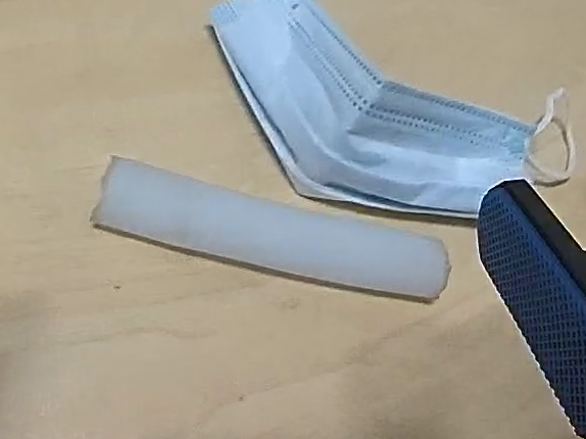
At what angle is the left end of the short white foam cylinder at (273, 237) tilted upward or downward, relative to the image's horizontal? 13 deg upward
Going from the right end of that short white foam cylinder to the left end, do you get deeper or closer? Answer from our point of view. closer
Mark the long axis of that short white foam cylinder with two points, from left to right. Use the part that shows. (98, 190) and (450, 271)
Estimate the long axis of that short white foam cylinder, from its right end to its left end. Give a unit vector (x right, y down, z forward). x=-0.95, y=-0.23, z=-0.20
